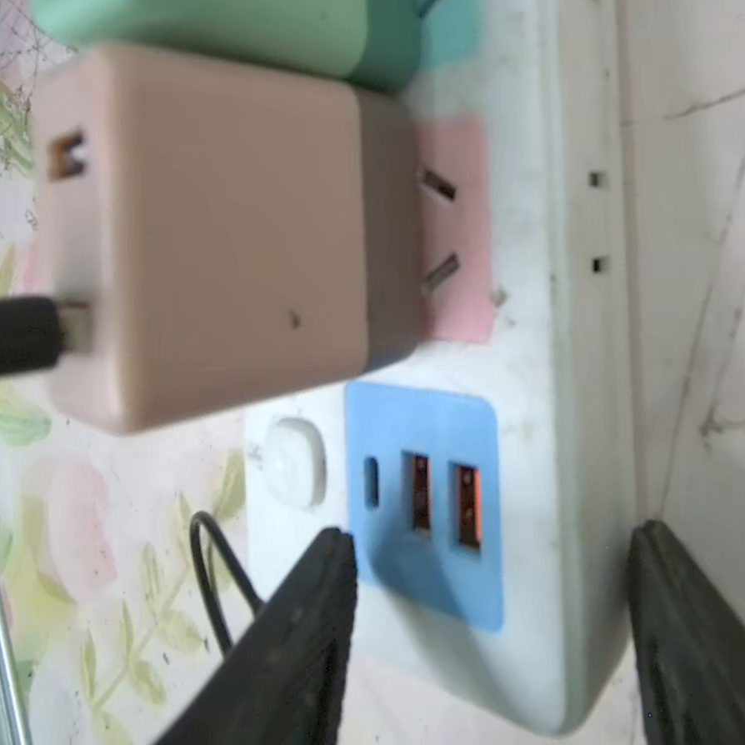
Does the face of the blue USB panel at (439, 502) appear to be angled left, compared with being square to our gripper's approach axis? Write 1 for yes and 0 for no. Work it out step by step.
Normal (right, down, forward): [-0.70, 0.15, -0.70]
Fingers: [0.17, -0.63, 0.76]
Result: 1
